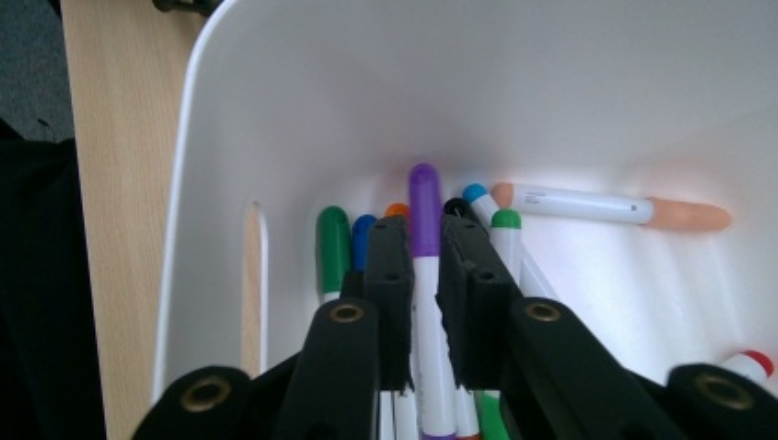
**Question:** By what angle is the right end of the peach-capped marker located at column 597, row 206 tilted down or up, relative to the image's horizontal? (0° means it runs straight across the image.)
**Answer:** 6 degrees down

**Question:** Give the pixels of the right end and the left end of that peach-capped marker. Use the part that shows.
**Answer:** column 731, row 222 and column 491, row 194

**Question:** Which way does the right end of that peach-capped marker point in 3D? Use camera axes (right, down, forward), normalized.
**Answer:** x=0.99, y=0.11, z=0.04

